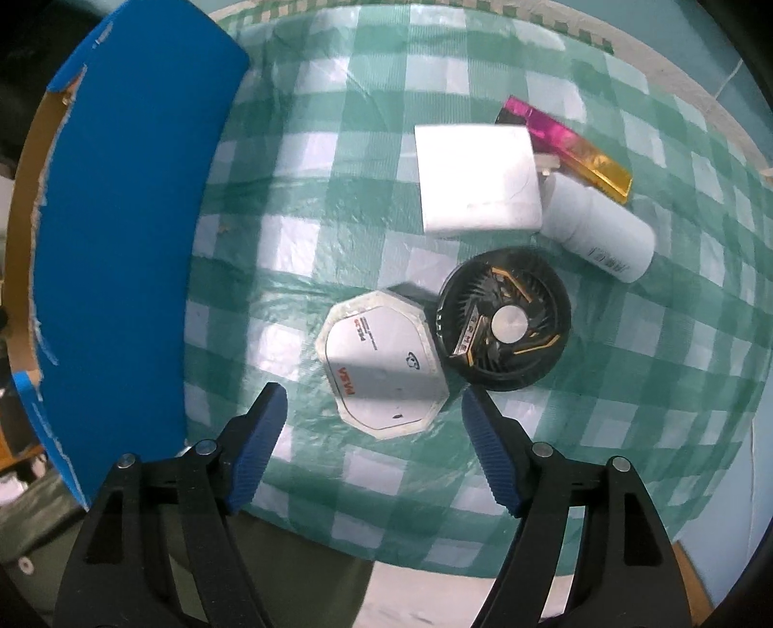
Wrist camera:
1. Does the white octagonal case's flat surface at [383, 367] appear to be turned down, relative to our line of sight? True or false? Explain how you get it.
Normal (right, down, forward): (-0.17, 0.11, -0.98)
Result: True.
